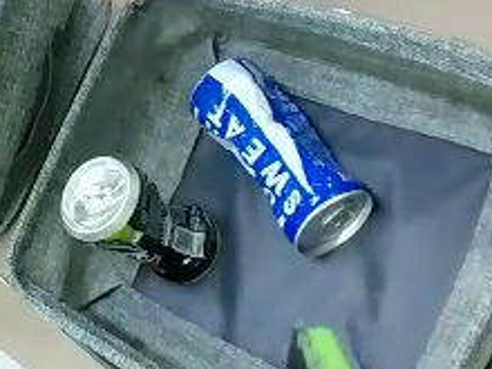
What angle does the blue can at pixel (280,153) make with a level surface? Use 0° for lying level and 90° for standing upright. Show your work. Ends: upper (213,67); lower (347,240)
Axis, lower to upper (right, down, forward): x=-0.54, y=-0.73, z=0.42
Up: x=-0.44, y=-0.28, z=-0.86
Result: 4°
